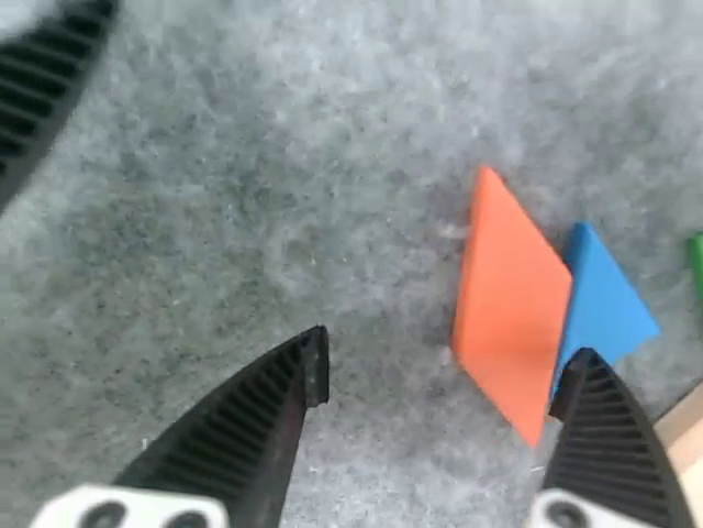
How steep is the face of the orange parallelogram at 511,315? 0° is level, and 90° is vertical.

2°

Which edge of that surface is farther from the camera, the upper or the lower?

Lower

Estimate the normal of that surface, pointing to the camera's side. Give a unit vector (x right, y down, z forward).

x=-0.01, y=0.25, z=-0.97

